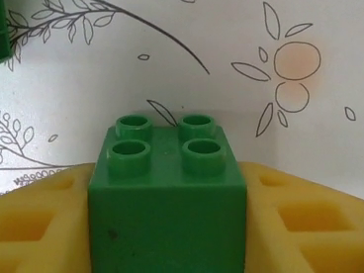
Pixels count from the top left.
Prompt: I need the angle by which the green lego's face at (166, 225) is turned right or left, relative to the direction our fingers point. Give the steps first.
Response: Normal (right, down, forward): x=0.05, y=0.37, z=-0.93
Fingers: x=-0.05, y=-0.64, z=0.77
Result: 0 degrees

